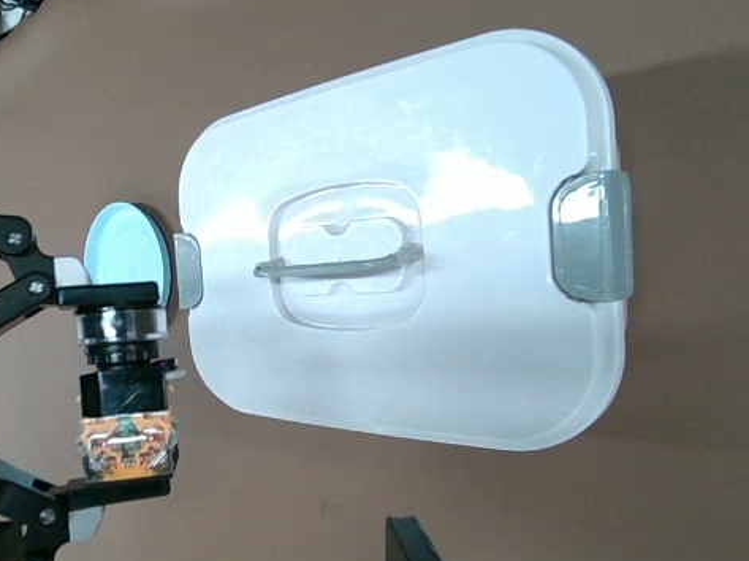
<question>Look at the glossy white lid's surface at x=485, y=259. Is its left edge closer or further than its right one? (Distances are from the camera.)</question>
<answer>Further</answer>
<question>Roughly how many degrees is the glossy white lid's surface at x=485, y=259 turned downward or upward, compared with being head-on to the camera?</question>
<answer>Downward by 3 degrees</answer>
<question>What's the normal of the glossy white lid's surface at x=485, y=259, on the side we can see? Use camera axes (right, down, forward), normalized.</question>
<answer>x=-0.53, y=0.07, z=-0.84</answer>
